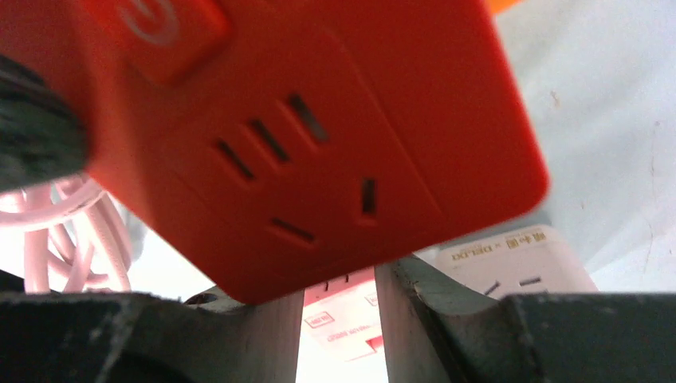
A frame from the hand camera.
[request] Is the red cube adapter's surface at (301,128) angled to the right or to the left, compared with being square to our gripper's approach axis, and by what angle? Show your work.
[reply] Normal (right, down, forward): x=-0.13, y=0.54, z=-0.83
Fingers: x=0.01, y=-0.77, z=0.64
Result: 7 degrees left
